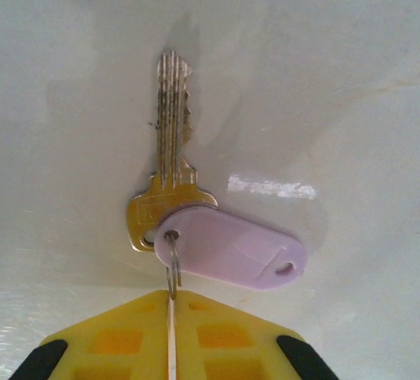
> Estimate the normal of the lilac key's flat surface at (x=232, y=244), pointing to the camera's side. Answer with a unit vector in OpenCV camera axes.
x=0.22, y=0.53, z=-0.82
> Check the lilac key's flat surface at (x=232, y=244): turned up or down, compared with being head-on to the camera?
Down.
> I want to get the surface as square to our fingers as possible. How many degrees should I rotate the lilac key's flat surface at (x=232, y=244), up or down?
Turn it 6 degrees up.
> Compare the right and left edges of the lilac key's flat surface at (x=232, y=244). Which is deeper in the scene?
Right.
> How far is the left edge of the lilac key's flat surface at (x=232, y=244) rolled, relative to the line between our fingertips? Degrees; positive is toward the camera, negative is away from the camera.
6
